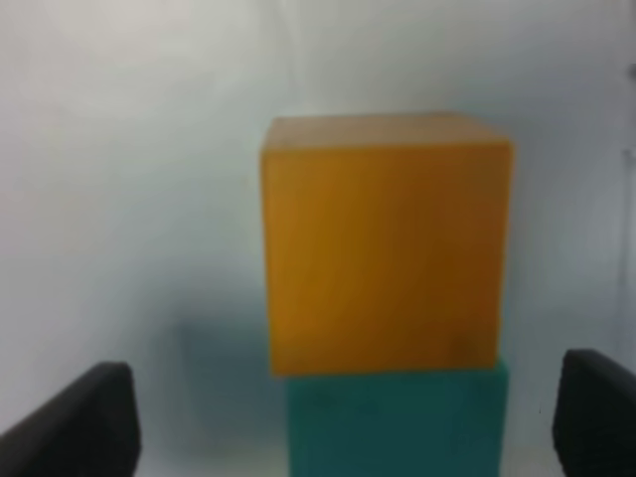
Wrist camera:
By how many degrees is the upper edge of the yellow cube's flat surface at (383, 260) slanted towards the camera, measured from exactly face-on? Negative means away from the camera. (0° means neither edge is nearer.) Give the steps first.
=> Normal (right, down, forward): x=0.07, y=0.33, z=-0.94
Result: 21
